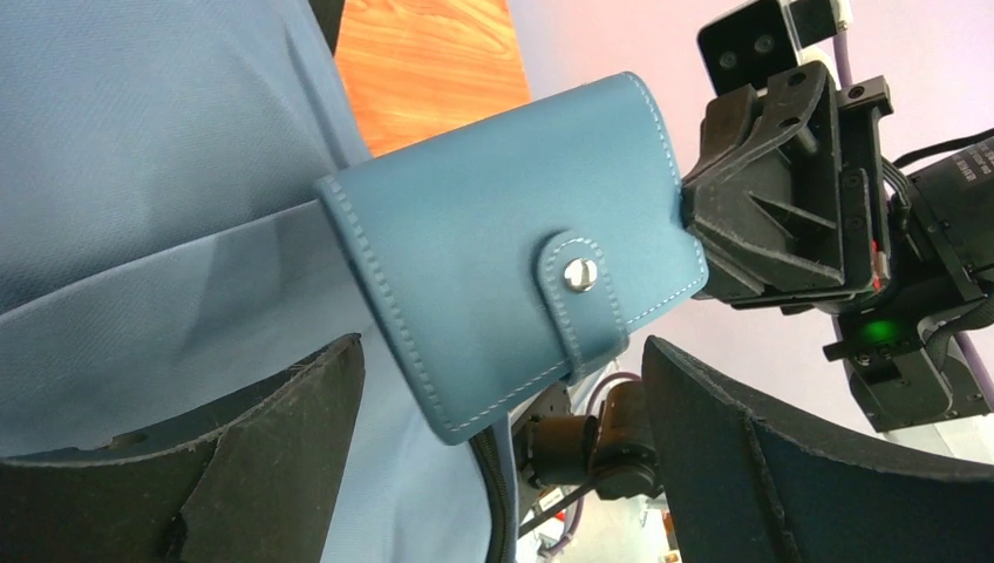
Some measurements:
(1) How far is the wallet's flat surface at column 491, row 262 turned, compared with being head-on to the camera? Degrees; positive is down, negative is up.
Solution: -4
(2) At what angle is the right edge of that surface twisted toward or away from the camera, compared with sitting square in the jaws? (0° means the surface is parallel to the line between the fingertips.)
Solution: 21° away.
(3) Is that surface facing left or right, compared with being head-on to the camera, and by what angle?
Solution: 20° right.
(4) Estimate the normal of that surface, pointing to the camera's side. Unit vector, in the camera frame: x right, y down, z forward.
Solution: x=0.34, y=-0.03, z=-0.94
